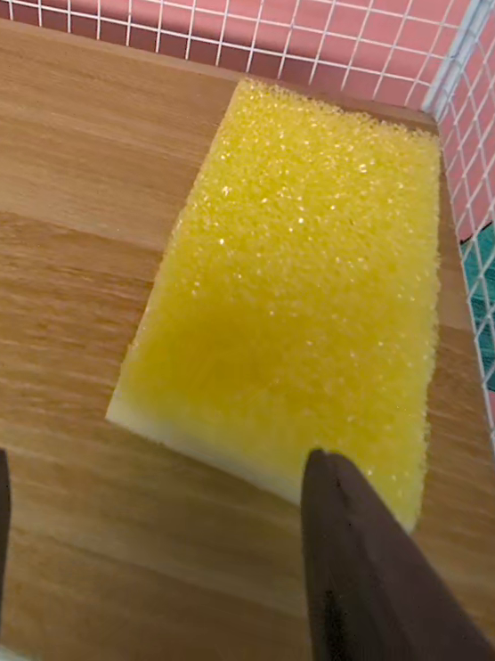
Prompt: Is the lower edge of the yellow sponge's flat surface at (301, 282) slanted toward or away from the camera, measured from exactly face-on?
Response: Toward

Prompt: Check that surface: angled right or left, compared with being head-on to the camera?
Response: Right

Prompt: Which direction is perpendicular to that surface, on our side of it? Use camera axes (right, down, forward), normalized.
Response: [0.18, -0.52, -0.84]

